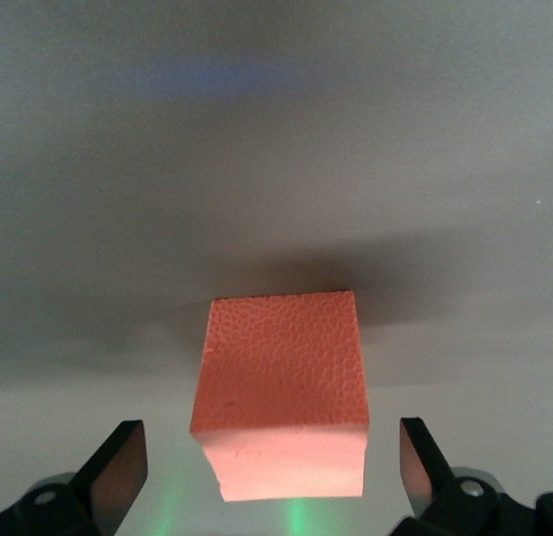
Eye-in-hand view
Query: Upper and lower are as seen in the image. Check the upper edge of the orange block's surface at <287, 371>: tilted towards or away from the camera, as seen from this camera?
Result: away
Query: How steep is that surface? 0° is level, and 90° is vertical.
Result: 87°
